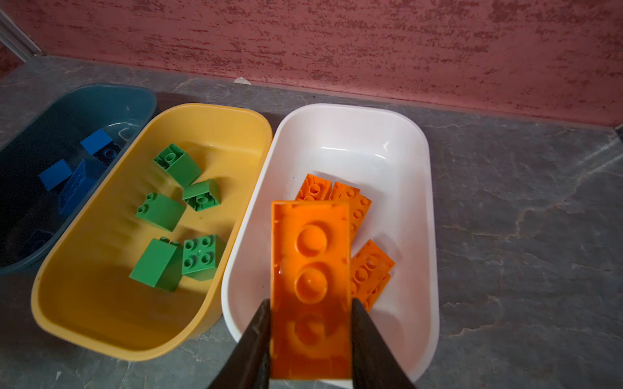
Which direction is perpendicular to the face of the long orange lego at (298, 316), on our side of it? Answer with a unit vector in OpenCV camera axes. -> (0.01, -0.18, -0.98)
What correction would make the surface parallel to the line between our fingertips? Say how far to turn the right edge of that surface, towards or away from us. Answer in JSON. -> {"turn": "away", "degrees": 1}
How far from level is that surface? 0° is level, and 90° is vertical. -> 19 deg.
